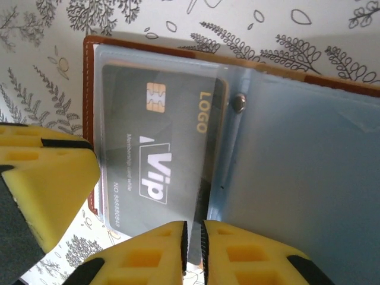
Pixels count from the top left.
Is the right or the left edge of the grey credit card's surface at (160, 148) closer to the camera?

right

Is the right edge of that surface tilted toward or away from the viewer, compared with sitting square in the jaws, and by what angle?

toward by 26°

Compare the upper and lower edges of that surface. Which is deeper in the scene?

lower

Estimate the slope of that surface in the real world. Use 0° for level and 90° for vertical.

2°

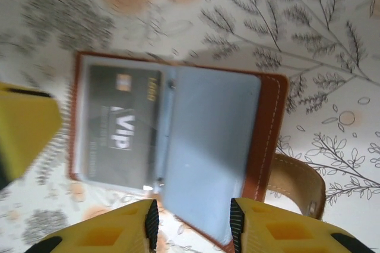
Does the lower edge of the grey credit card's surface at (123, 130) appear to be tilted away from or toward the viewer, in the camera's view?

away

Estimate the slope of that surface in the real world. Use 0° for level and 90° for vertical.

2°

